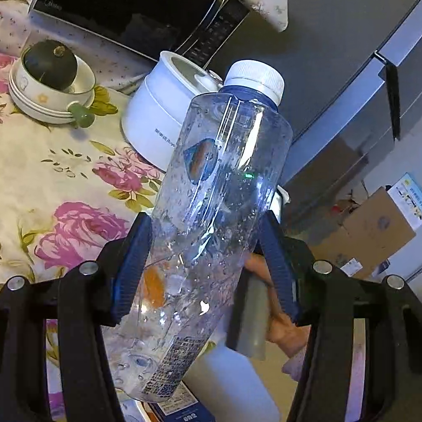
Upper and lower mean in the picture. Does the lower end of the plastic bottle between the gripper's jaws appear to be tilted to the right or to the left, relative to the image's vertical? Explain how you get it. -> Ends: lower (139, 399); upper (256, 61)
Result: to the left
